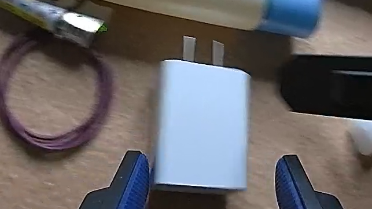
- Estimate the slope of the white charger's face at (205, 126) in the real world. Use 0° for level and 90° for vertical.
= 1°
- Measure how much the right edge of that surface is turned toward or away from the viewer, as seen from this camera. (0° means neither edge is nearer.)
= Away by 17°
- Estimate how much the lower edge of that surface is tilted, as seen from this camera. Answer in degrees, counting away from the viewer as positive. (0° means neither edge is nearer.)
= -18
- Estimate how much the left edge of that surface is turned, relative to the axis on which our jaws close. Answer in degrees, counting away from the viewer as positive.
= -16
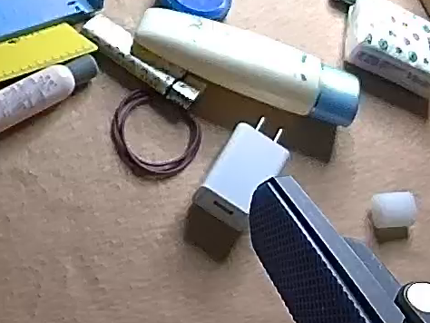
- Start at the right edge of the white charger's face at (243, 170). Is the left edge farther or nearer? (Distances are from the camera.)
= Nearer
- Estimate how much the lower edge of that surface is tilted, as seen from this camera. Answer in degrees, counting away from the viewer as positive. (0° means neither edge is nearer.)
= -26
